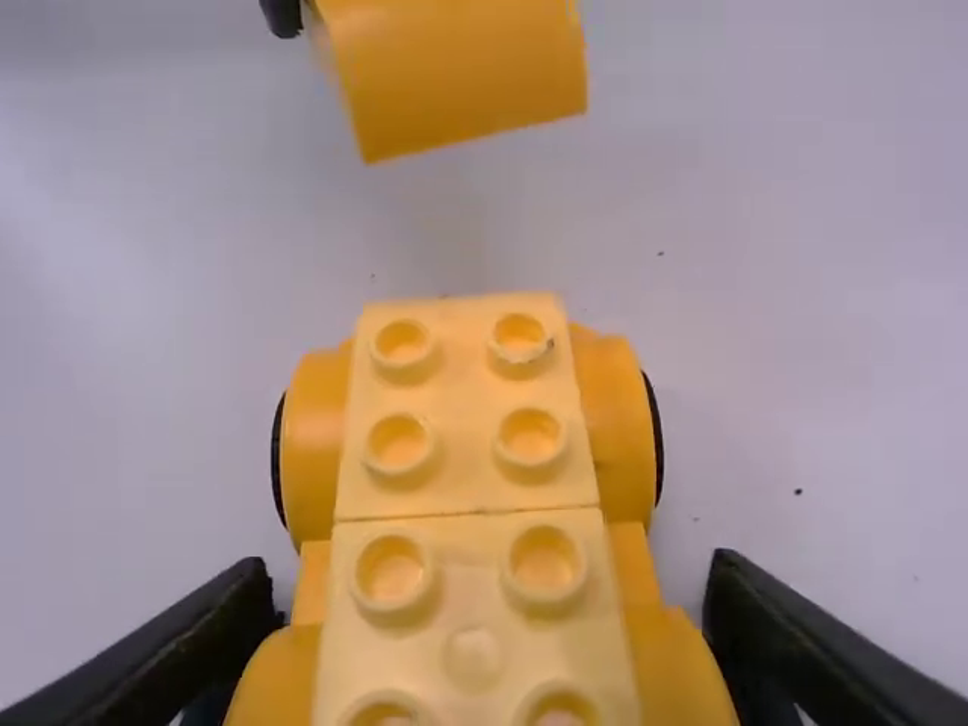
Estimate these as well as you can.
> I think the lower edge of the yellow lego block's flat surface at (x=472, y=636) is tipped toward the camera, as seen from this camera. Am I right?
Yes
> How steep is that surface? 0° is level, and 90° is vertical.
2 degrees
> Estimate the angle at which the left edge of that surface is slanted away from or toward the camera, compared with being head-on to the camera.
Away by 3 degrees
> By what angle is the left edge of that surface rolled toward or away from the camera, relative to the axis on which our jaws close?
Away by 1 degree
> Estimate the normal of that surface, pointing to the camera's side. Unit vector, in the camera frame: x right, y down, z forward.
(-0.04, -0.61, -0.79)
